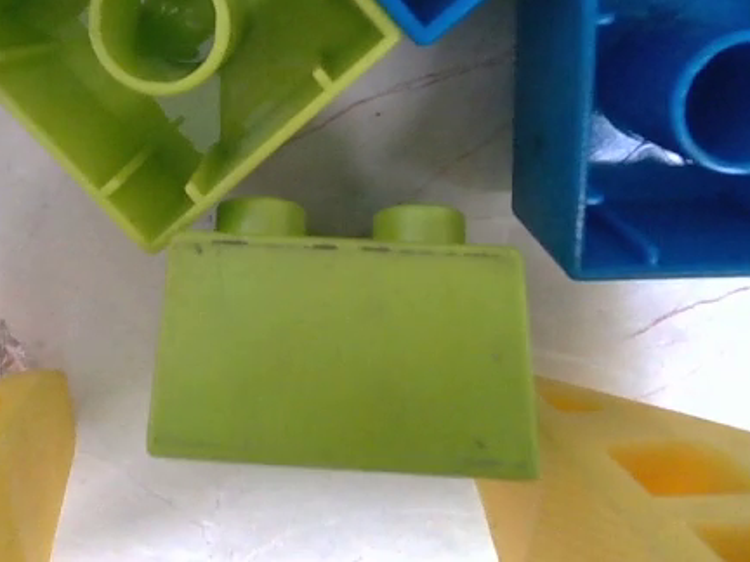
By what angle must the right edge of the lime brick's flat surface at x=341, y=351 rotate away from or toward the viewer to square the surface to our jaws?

Turn it 2° away from the viewer

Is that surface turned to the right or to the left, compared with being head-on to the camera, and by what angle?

3° right

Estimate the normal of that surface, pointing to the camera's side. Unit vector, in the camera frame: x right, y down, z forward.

(0.11, -0.16, -0.98)

